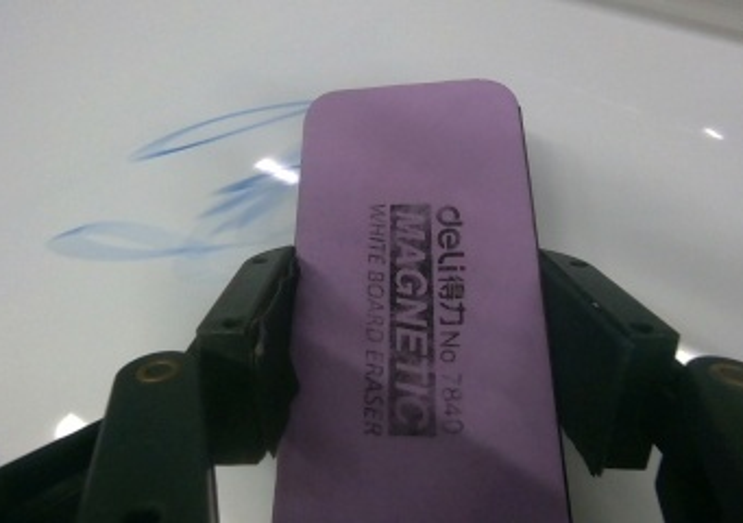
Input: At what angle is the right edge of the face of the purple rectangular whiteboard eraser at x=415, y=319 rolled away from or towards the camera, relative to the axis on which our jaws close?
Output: 7° towards
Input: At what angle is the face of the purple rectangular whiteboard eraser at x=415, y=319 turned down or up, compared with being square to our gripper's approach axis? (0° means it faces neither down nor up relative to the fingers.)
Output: 34° up
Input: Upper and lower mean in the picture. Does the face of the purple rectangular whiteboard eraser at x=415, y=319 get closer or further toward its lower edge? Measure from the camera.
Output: closer
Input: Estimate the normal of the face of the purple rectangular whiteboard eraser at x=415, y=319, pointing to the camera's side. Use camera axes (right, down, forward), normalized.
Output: x=-0.11, y=-0.28, z=-0.95
